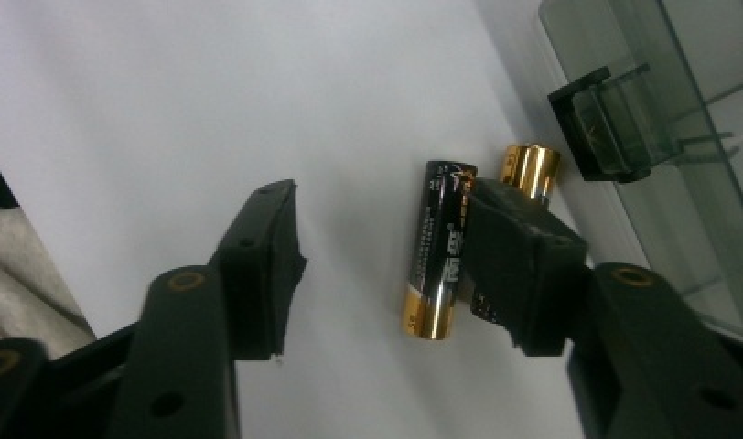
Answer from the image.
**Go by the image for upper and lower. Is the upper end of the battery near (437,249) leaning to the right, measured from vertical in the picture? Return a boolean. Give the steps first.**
Ends: upper (452,162); lower (422,337)
Result: True

